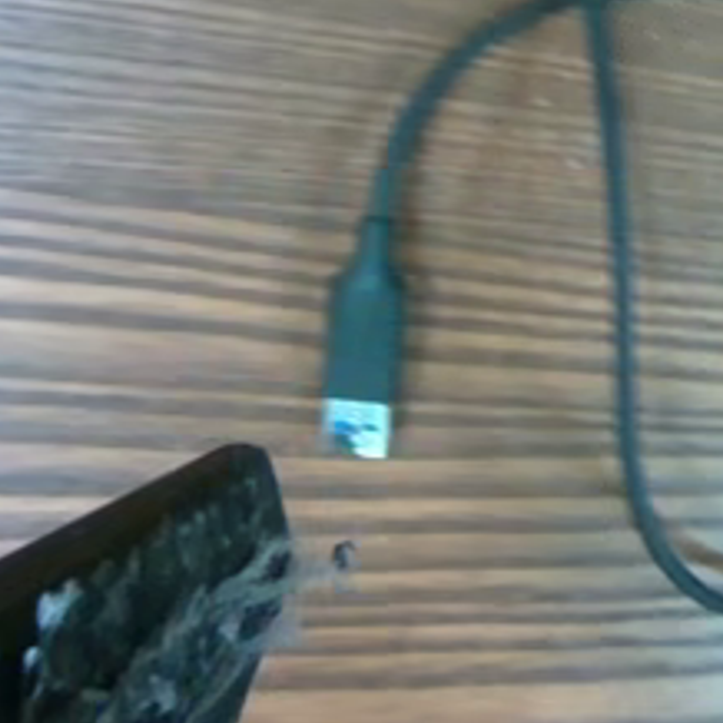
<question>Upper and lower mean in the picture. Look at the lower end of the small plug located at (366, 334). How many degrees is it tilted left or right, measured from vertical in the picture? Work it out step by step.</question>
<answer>Ends: lower (356, 456); upper (375, 217)
Result: left by 4 degrees</answer>
